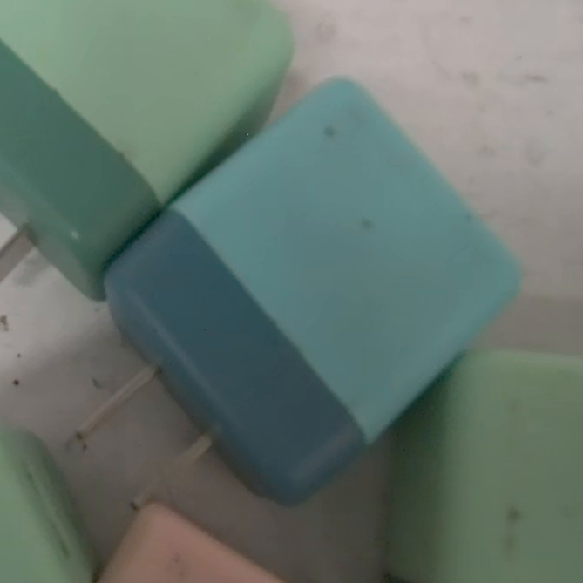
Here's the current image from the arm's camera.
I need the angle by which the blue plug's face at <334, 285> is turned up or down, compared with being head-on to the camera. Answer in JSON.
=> {"direction": "up", "degrees": 16}
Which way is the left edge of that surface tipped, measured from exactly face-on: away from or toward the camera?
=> Toward.
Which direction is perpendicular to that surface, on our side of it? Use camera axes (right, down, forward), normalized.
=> [0.27, -0.25, -0.93]
